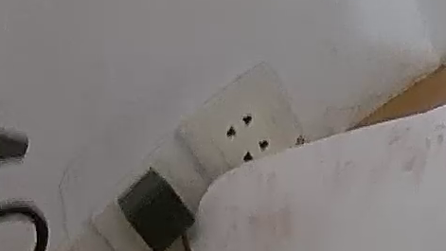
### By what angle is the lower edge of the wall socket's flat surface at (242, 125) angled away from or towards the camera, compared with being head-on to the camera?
Towards by 1 degree.

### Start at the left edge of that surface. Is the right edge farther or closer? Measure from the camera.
Farther.

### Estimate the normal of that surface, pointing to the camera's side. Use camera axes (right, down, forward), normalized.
x=0.20, y=-0.02, z=-0.98

